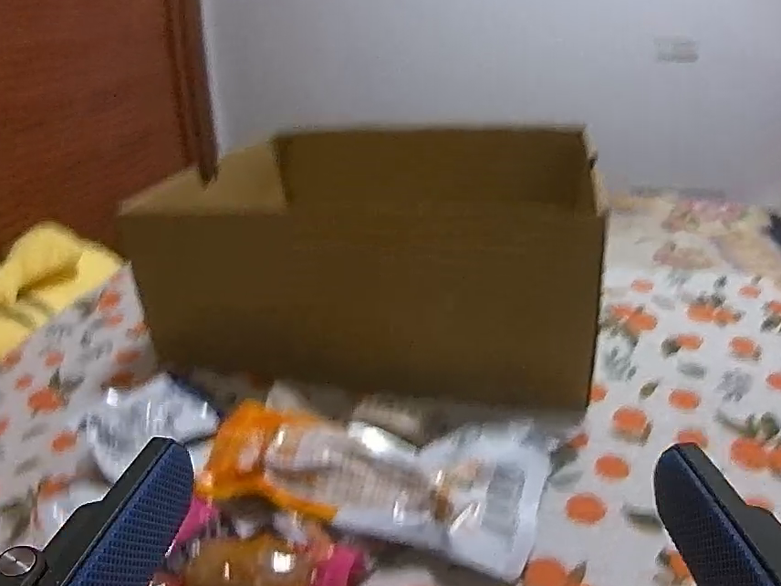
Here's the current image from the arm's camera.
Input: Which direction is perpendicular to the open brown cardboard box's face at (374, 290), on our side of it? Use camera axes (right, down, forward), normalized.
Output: [-0.27, 0.48, -0.83]
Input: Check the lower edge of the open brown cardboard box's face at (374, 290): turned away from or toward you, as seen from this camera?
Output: away
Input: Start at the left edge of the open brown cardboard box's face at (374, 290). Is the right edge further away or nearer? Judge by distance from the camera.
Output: nearer
